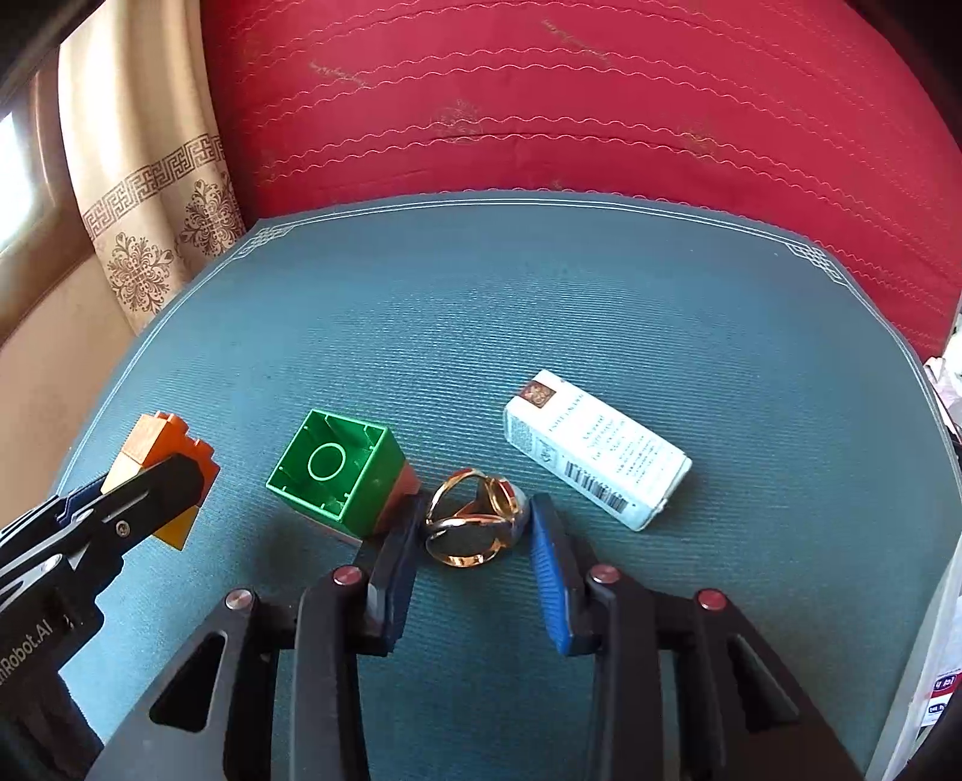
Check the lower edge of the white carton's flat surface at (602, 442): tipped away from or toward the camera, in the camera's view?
toward the camera

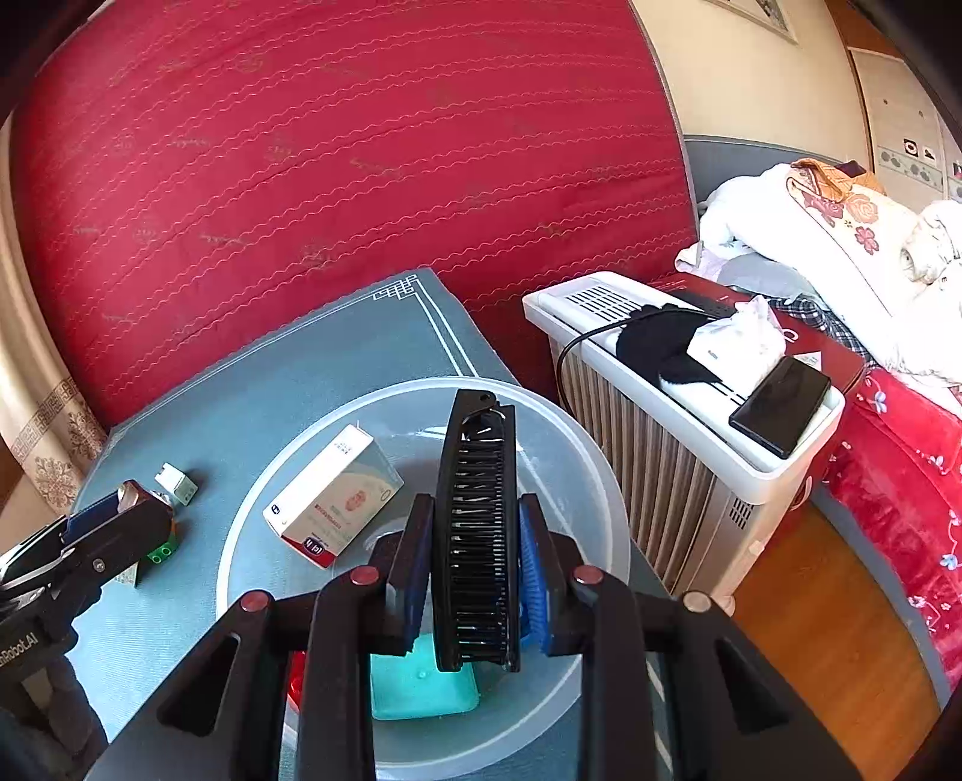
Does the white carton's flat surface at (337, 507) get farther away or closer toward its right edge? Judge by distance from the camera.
farther away

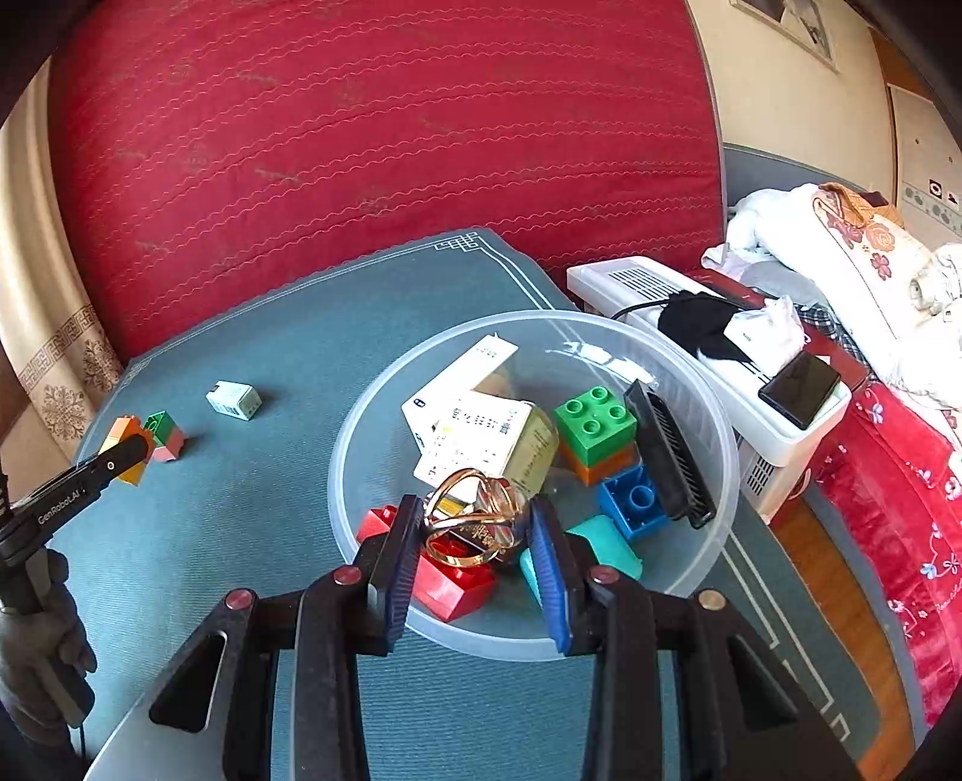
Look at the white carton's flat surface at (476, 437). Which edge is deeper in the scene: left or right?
the left edge

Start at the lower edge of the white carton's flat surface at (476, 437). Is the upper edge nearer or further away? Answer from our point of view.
further away

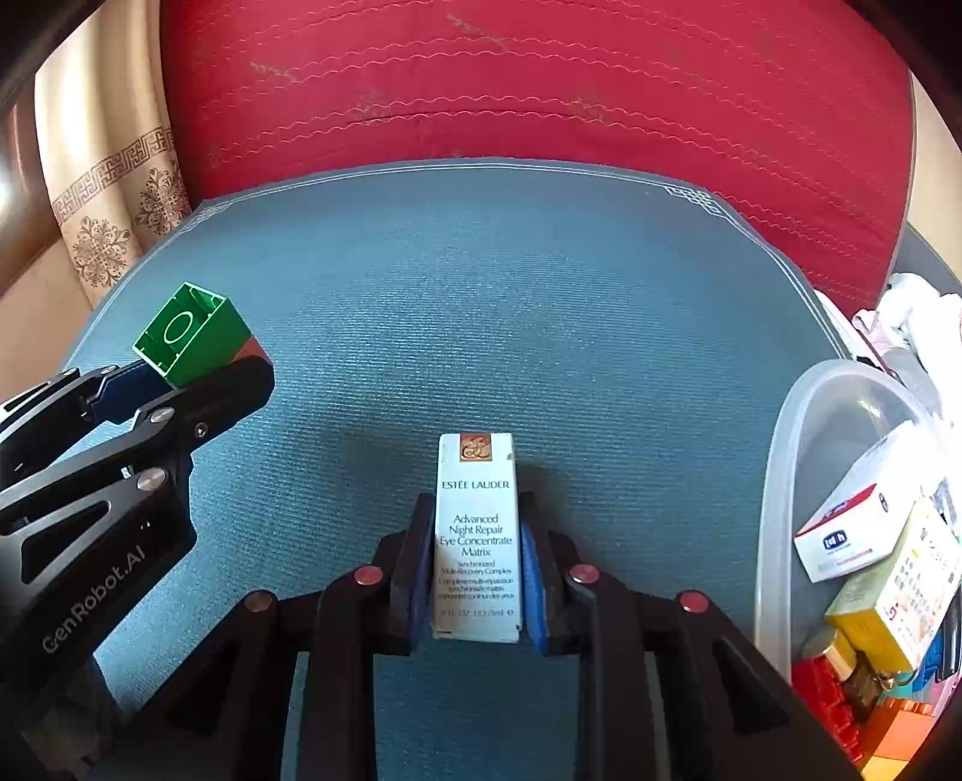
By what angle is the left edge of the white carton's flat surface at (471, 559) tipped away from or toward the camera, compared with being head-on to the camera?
5 deg away from the camera

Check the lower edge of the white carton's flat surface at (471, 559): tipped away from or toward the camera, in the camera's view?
toward the camera

